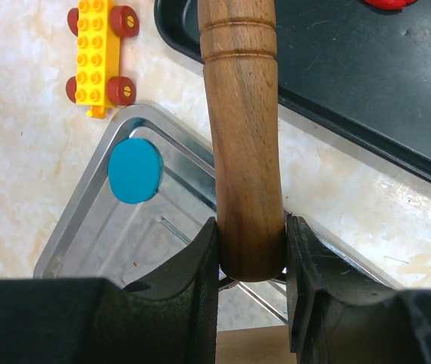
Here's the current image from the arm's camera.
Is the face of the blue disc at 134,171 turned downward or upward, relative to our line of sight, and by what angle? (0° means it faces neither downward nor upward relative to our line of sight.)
4 degrees down

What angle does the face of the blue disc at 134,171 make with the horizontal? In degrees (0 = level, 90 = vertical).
1 degree

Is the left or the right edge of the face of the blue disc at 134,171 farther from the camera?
left

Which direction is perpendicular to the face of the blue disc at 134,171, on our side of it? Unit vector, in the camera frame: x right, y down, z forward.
x=-0.38, y=0.09, z=-0.92

